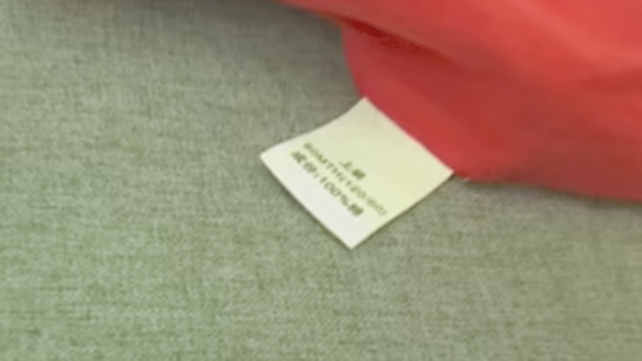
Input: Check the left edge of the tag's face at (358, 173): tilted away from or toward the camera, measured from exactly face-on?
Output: toward
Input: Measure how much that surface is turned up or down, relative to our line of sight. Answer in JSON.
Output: {"direction": "up", "degrees": 43}
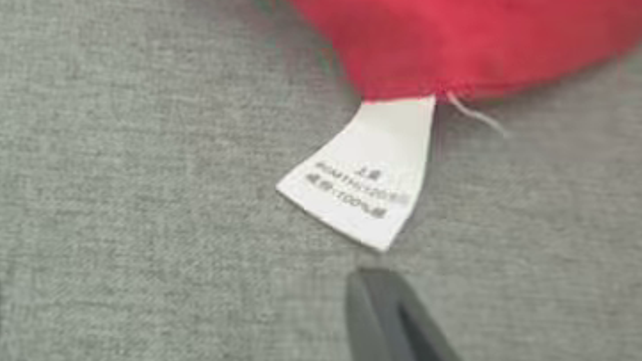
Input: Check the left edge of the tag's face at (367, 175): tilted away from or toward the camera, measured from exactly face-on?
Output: toward
